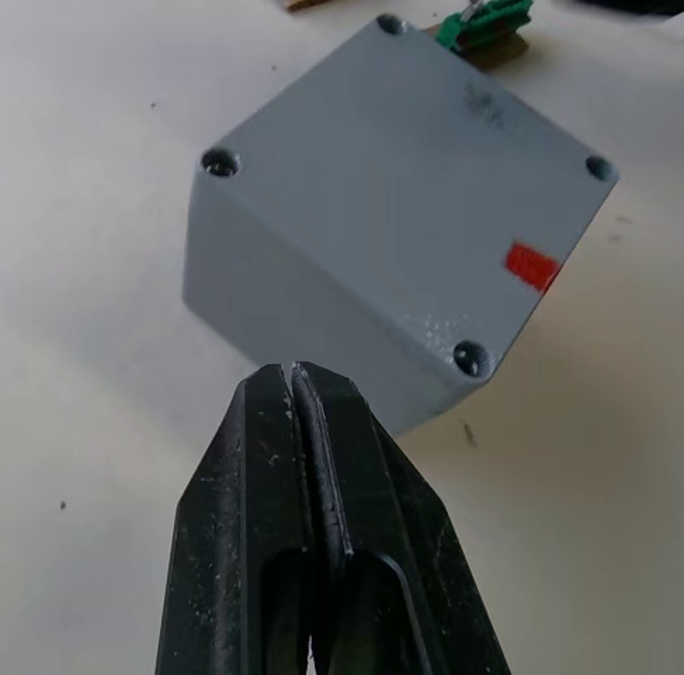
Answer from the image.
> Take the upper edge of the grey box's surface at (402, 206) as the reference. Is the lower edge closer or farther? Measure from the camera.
Closer
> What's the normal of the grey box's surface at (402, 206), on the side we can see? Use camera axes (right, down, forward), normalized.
(0.35, -0.40, -0.85)
